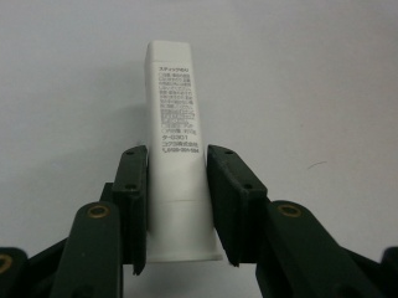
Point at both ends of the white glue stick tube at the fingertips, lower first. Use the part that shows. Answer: (185, 261) and (165, 39)
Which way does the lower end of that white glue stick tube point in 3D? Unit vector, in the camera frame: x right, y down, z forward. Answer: (0.11, 0.94, -0.33)
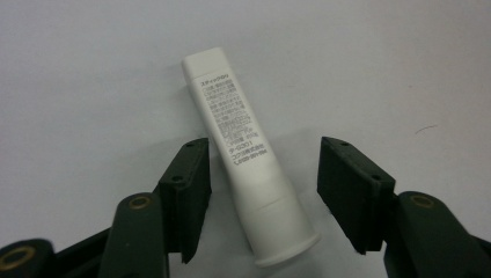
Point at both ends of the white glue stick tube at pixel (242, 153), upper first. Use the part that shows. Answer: (199, 51) and (288, 258)
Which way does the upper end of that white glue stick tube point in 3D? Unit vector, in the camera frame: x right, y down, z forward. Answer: (-0.39, -0.88, 0.28)
